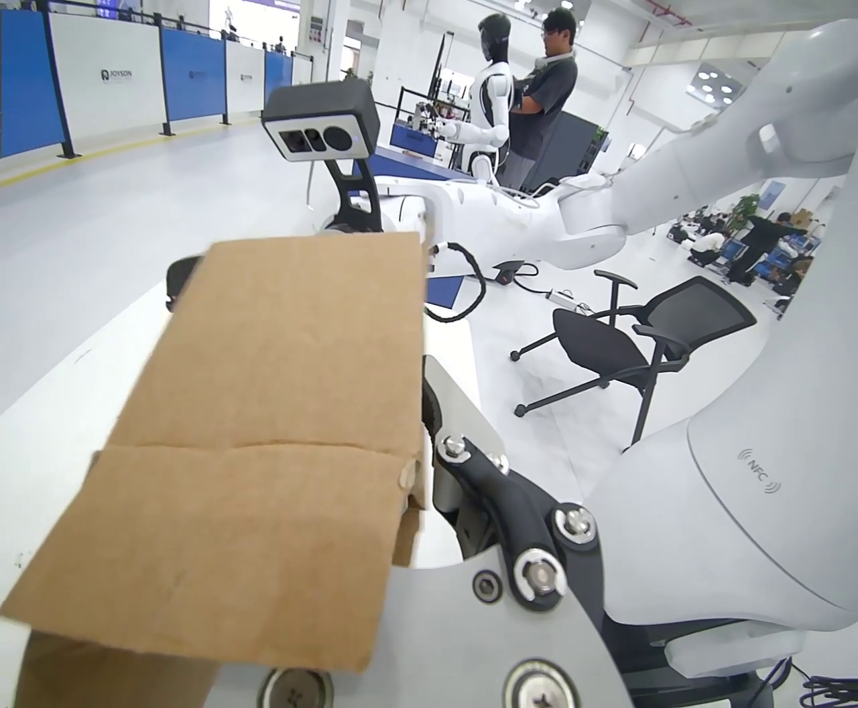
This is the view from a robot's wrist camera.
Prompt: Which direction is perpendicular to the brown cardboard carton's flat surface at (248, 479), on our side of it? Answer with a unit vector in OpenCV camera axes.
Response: [0.06, -0.62, -0.78]

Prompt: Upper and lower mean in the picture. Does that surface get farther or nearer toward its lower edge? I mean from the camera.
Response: Nearer

